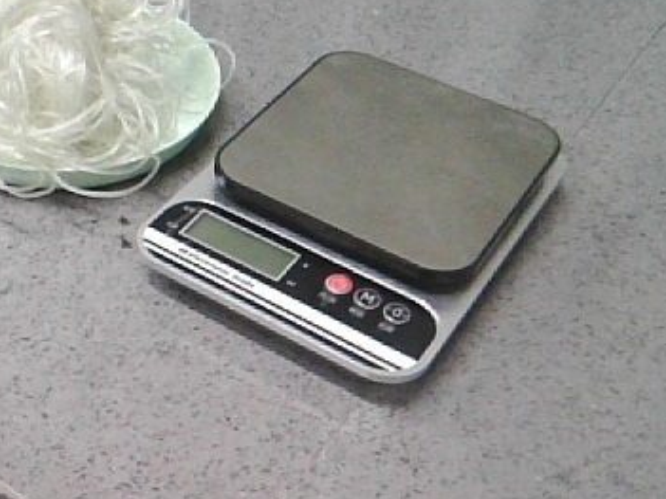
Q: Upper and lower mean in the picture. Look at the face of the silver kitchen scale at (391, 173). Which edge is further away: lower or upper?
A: The upper edge
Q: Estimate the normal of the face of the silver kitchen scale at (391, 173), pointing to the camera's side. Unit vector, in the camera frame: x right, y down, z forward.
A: (0.19, -0.73, -0.66)
